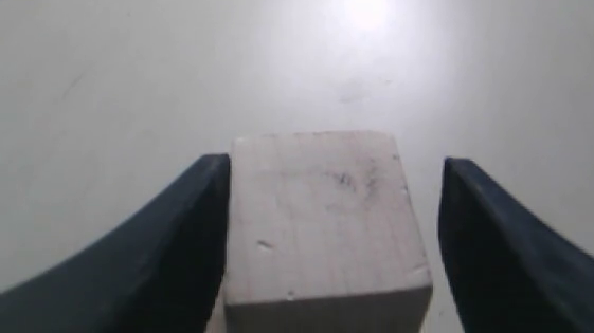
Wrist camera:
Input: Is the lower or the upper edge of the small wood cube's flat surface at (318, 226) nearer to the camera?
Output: Lower
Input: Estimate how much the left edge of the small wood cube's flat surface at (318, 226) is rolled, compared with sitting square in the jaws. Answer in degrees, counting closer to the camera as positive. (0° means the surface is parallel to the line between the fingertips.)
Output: 1
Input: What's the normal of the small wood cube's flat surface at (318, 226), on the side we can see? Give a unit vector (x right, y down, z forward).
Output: [-0.04, -0.64, -0.76]
